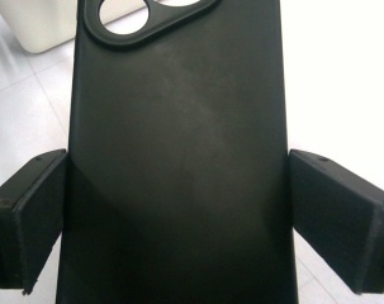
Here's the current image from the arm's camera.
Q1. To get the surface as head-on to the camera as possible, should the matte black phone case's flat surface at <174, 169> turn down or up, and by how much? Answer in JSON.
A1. {"turn": "down", "degrees": 3}

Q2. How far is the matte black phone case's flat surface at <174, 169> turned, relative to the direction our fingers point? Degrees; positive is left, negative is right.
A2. 1

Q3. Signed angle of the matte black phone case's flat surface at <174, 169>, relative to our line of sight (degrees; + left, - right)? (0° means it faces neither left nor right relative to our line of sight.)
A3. -4

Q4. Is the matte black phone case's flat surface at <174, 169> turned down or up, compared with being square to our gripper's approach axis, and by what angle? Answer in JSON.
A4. {"direction": "up", "degrees": 24}

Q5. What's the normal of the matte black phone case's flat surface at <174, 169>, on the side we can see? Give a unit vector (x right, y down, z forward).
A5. (0.14, -0.11, -0.98)

